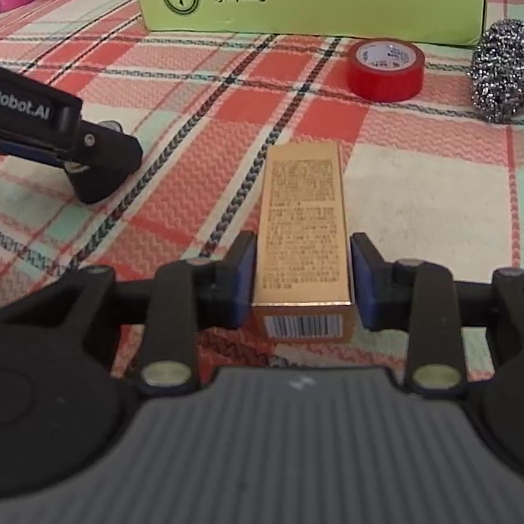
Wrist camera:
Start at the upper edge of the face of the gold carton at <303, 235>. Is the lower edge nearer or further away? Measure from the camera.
nearer
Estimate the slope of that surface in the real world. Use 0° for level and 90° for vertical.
3°
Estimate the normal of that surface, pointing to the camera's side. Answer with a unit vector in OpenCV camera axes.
(-0.16, -0.65, -0.75)
